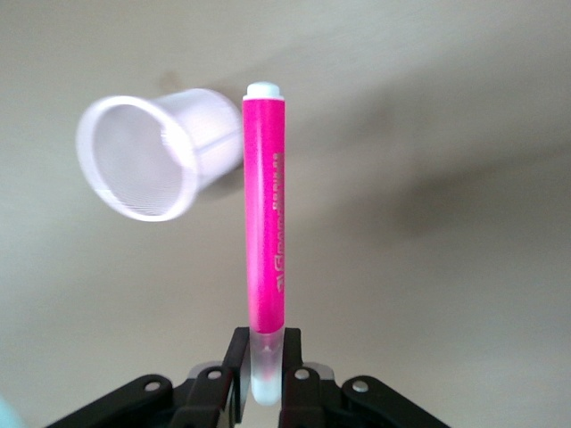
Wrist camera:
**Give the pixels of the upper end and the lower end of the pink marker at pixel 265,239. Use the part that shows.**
261,82 and 269,404

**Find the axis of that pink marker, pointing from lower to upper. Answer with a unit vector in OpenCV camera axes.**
(-0.01, -0.97, -0.24)

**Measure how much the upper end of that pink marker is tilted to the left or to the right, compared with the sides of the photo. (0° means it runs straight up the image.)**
to the left by 1 deg

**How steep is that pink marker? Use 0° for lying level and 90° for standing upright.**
10 deg

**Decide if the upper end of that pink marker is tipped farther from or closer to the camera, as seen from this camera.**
closer to the camera

